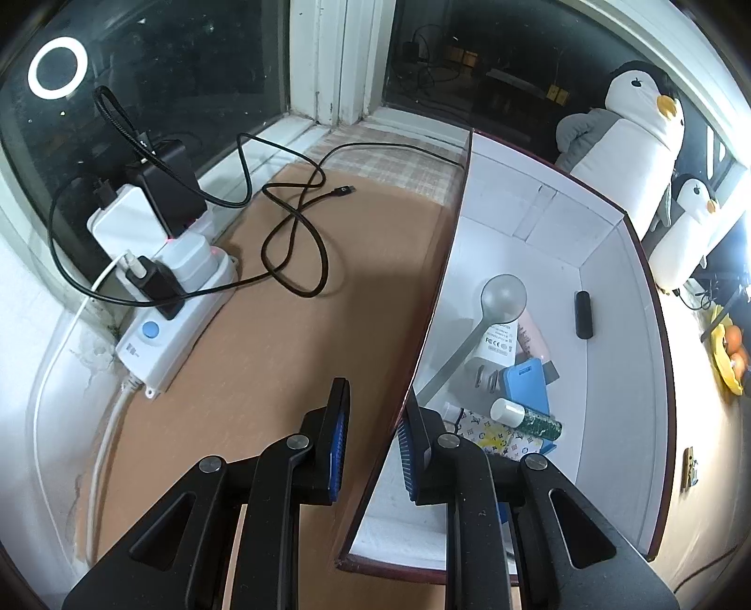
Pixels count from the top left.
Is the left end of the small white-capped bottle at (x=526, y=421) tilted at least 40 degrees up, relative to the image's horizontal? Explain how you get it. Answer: Ends: left (x=491, y=407); right (x=561, y=434)
Result: no
